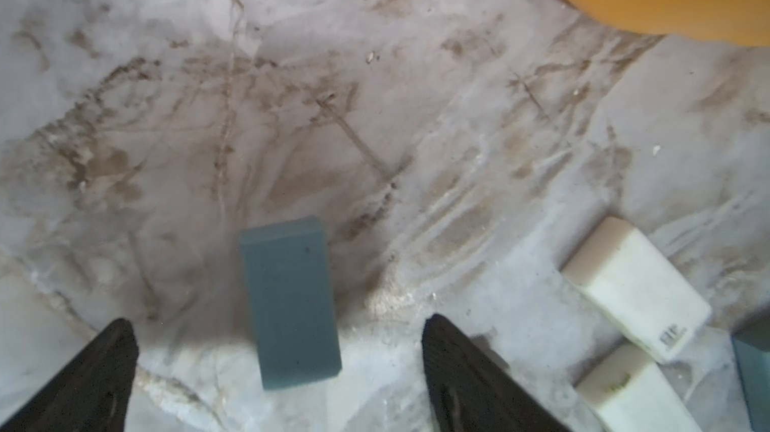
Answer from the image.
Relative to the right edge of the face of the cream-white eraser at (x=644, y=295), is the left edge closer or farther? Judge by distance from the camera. Closer.
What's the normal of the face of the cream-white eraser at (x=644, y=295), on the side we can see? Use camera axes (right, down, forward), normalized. x=0.34, y=0.33, z=-0.88
